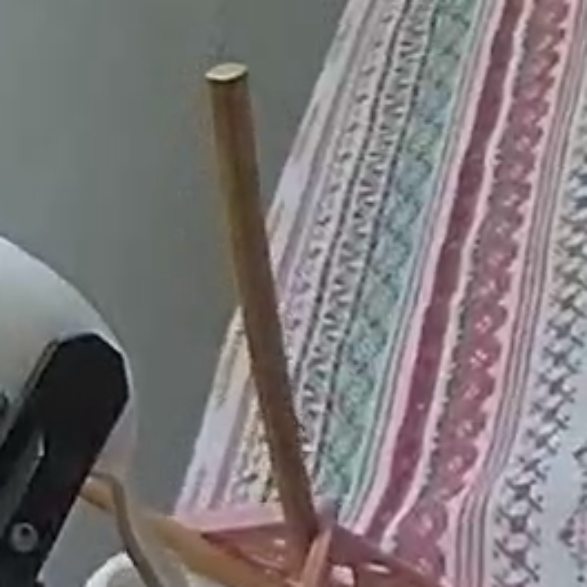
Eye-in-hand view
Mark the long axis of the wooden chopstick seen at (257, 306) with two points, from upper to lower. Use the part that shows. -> (223, 61) and (308, 550)
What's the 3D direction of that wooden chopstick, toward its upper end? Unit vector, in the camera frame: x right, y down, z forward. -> (-0.14, -0.84, -0.52)
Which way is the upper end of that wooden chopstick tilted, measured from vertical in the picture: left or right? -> left
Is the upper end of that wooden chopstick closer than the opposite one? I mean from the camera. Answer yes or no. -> yes
